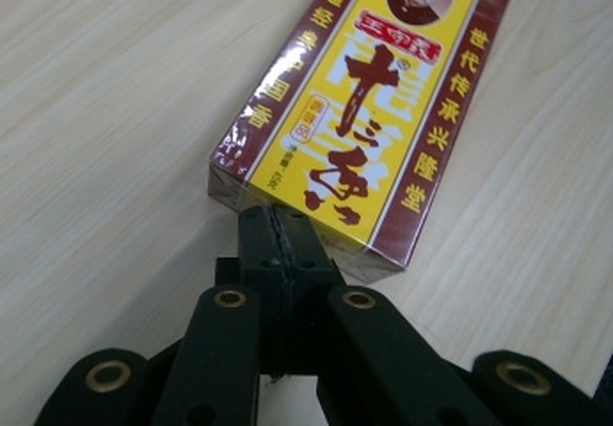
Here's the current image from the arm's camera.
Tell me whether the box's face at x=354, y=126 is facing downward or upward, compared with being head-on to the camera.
upward
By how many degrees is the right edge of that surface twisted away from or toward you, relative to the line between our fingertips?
away from me by 5 deg
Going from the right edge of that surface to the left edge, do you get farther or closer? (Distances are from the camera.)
closer
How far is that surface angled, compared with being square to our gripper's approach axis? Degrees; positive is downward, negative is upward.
-34
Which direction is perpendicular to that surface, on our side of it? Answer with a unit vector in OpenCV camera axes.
x=0.25, y=-0.28, z=-0.93
